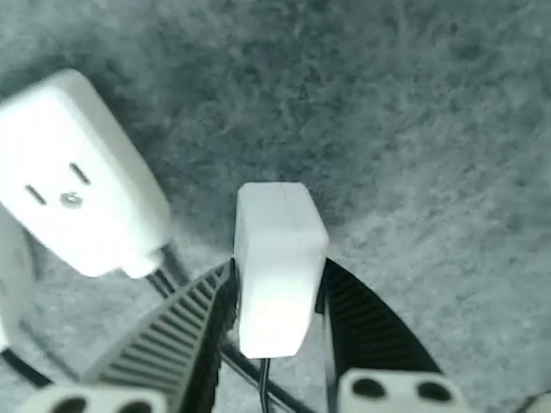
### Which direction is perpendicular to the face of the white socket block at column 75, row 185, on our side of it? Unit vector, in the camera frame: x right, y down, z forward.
[0.20, 0.51, -0.84]

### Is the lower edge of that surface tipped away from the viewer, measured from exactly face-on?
Yep

